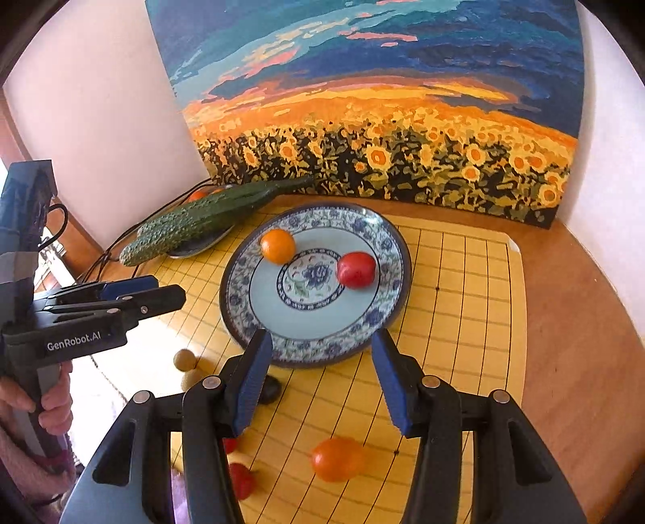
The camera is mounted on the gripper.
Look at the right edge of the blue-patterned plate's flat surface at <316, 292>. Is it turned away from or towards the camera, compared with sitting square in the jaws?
Towards.
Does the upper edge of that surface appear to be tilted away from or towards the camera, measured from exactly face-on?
Away.
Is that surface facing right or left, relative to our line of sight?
Left.
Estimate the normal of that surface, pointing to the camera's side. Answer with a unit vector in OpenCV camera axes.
(-0.25, -0.61, -0.76)
